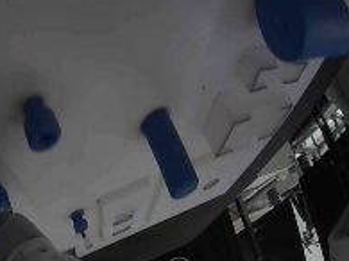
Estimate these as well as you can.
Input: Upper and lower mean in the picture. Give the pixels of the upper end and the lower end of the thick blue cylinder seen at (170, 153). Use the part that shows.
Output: (150, 113) and (187, 195)
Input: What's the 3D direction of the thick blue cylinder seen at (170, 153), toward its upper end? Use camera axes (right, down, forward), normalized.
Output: (-0.48, -0.79, 0.39)
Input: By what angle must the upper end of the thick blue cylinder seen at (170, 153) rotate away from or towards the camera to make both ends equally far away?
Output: turn it 20° towards the camera
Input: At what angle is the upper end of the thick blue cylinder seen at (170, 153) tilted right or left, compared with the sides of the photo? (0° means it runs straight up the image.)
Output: 25° left
